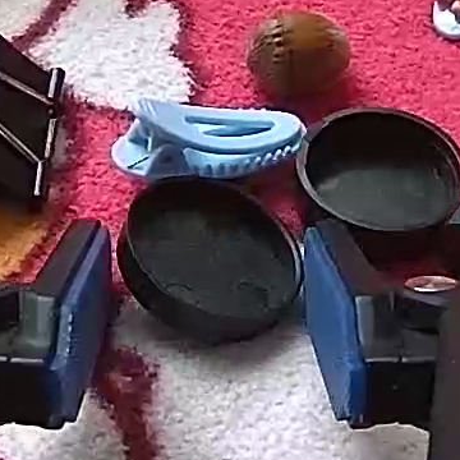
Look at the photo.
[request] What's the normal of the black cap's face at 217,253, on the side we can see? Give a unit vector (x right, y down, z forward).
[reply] (0.14, -0.52, -0.84)
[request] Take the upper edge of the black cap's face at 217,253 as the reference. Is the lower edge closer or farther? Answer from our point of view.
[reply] Closer
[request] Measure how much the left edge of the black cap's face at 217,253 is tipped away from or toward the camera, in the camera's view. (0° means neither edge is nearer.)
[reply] Toward by 9 degrees
